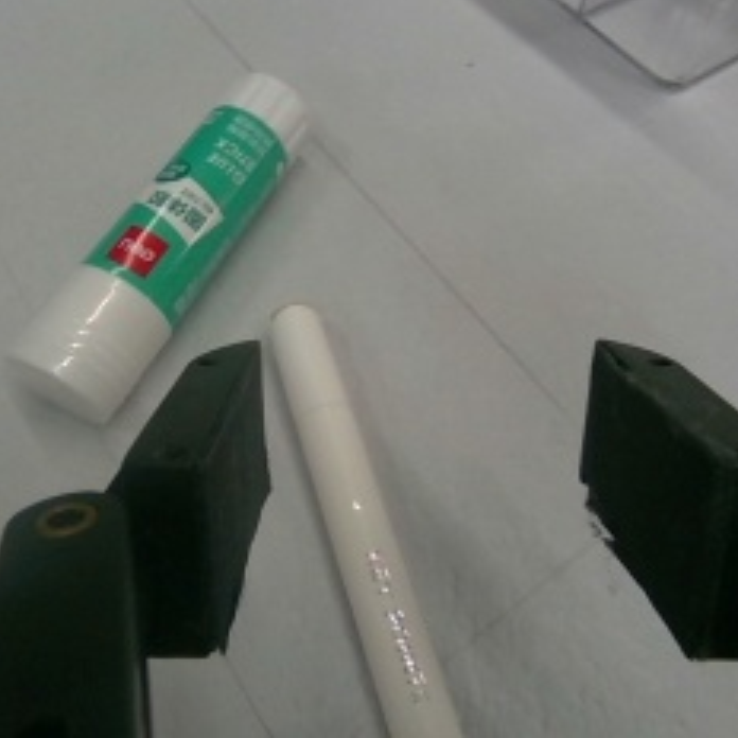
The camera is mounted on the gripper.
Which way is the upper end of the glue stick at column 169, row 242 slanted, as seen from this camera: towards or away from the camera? Away
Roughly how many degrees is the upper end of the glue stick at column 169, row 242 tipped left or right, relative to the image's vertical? 38 degrees right
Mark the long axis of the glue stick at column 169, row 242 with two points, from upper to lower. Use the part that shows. column 289, row 88 and column 47, row 400
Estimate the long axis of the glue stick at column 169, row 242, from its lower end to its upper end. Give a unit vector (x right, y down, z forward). [0.43, -0.80, 0.43]
